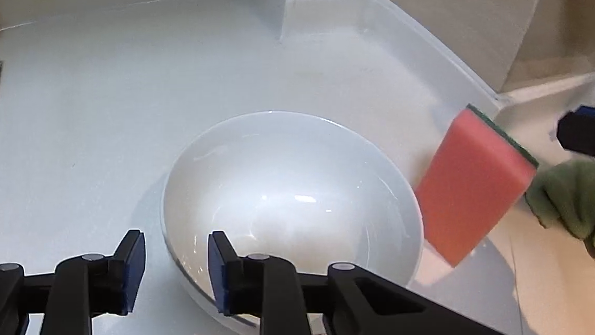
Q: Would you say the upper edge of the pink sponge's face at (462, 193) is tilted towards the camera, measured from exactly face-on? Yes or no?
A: Yes.
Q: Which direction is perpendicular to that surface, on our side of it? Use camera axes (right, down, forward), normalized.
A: (-0.69, 0.44, -0.57)
